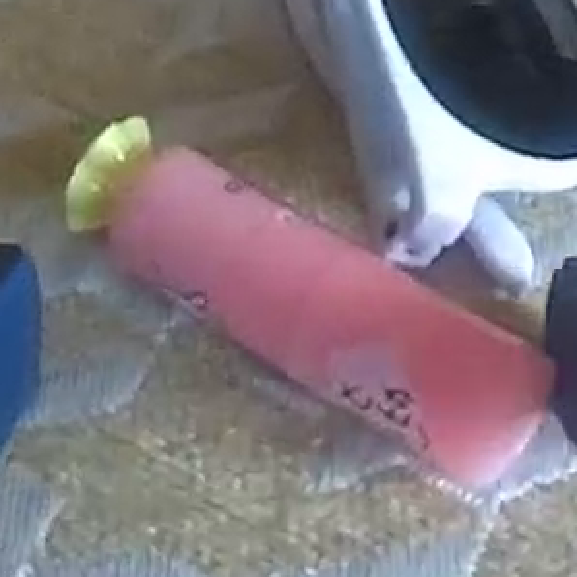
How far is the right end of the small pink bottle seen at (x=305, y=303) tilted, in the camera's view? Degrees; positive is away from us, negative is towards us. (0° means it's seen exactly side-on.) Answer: -19
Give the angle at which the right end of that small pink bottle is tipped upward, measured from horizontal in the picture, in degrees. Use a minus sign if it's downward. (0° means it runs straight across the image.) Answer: -32
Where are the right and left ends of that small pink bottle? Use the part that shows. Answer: (x=530, y=441) and (x=84, y=158)
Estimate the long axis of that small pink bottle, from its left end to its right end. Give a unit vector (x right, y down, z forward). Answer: x=0.79, y=0.51, z=-0.34
